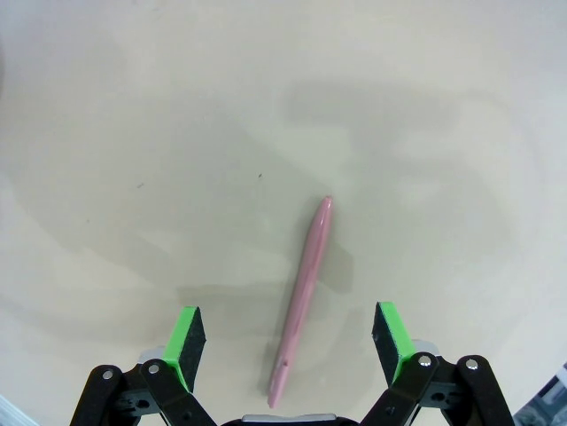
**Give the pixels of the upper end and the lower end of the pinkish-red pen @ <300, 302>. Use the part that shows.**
<328, 196> and <269, 407>

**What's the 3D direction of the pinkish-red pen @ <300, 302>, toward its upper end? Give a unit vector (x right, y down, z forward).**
(0.21, -0.94, -0.28)

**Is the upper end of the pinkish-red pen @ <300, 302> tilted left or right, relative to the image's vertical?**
right

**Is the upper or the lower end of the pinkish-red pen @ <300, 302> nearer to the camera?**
upper

